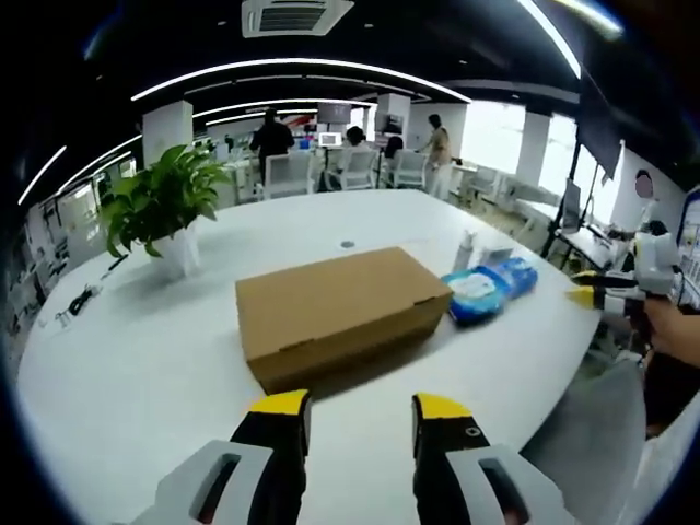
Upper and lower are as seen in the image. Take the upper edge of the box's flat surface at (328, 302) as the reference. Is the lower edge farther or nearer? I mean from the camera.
Nearer

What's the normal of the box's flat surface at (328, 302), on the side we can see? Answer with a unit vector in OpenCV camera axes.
x=0.03, y=-0.85, z=-0.52

